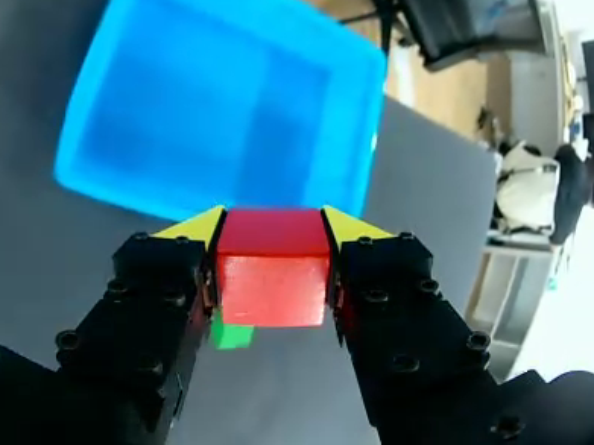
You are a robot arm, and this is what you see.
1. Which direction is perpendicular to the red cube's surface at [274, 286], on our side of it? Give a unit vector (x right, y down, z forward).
[0.06, 0.42, -0.90]
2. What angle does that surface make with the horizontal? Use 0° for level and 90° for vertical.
33°
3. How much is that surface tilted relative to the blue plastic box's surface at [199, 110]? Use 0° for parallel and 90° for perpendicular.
32°
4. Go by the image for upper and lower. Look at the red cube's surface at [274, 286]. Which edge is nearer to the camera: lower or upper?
the upper edge
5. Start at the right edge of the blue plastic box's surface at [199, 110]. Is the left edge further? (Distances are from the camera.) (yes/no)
no
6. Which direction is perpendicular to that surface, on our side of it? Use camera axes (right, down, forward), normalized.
[0.57, 0.25, -0.78]
